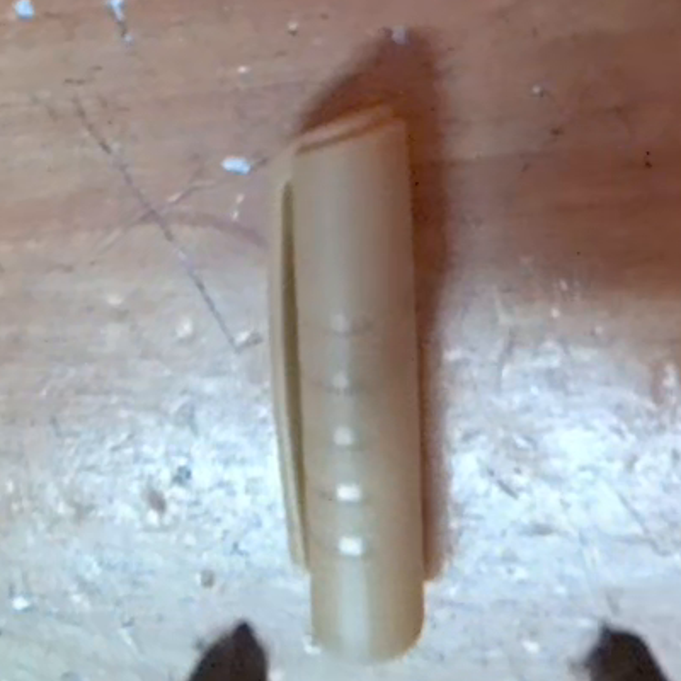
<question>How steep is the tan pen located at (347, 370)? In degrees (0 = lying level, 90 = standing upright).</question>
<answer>3°</answer>
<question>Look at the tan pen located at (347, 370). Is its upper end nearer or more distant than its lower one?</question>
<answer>nearer</answer>
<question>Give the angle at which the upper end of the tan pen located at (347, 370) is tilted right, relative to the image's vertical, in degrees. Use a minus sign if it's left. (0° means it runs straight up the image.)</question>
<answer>-3</answer>
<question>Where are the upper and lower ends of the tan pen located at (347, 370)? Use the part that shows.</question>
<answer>(332, 110) and (364, 661)</answer>
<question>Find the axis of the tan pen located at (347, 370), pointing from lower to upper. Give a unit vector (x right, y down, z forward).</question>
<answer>[-0.07, -0.93, -0.36]</answer>
